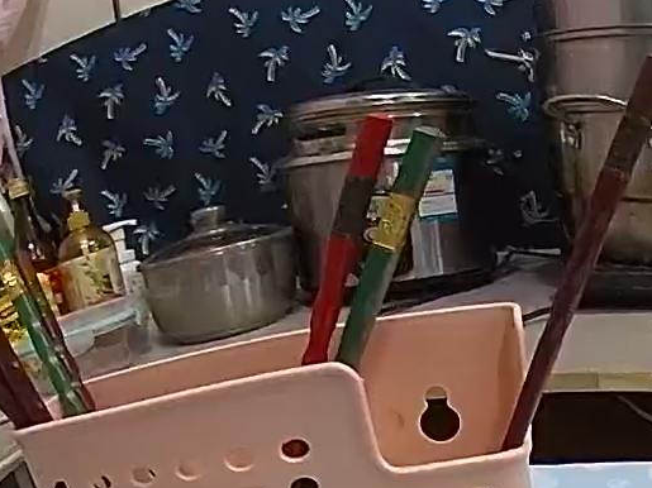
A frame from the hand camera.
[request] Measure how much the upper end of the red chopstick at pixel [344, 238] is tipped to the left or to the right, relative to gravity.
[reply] Right by 22 deg.
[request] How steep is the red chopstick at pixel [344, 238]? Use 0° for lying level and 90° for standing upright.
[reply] 66 deg.
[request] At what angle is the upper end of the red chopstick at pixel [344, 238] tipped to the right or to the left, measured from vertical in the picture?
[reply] Right by 15 deg.
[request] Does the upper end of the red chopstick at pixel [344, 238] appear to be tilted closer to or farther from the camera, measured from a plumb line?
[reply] Closer.
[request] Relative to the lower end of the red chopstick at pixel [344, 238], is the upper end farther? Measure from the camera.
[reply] No.
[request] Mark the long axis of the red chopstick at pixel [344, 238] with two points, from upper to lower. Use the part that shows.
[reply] [380, 113] and [313, 366]
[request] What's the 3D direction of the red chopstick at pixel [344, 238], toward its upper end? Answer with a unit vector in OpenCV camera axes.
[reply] [0.20, -0.95, -0.22]
